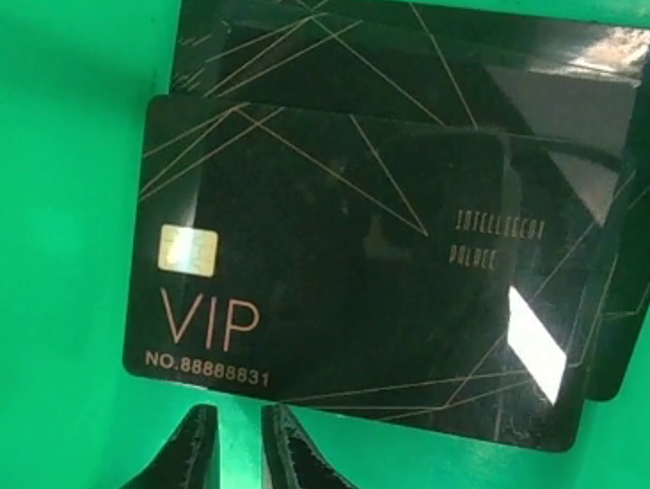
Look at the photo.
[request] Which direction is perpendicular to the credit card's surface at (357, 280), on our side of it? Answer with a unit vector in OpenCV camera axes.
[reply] x=-0.13, y=0.04, z=-0.99
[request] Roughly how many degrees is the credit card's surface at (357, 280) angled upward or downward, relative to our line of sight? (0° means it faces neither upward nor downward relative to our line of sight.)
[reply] 5 degrees down
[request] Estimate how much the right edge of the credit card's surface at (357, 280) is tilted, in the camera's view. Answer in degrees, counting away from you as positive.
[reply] -5
